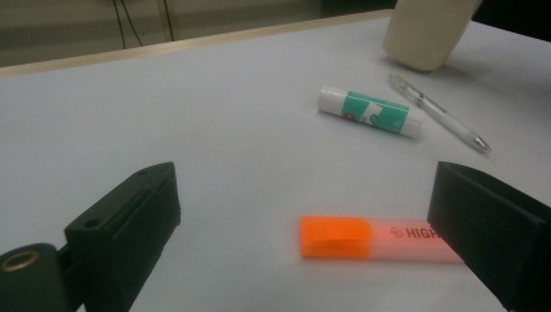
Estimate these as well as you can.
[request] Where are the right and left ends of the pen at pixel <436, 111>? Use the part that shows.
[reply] <490, 151> and <388, 76>
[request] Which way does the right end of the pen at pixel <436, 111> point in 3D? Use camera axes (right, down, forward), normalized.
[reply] x=0.31, y=0.63, z=-0.71
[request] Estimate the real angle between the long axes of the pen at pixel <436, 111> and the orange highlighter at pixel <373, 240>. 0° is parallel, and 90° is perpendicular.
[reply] 71 degrees
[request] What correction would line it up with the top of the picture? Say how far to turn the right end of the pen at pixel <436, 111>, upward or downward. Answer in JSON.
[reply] {"turn": "up", "degrees": 37}
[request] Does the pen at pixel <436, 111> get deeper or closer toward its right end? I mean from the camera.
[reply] closer
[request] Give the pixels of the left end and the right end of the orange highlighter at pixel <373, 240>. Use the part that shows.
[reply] <300, 236> and <460, 244>
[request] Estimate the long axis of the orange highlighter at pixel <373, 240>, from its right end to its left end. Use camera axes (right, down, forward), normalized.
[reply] x=-1.00, y=-0.05, z=-0.02
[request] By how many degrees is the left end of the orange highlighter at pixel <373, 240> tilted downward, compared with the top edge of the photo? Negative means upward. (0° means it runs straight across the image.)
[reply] -3
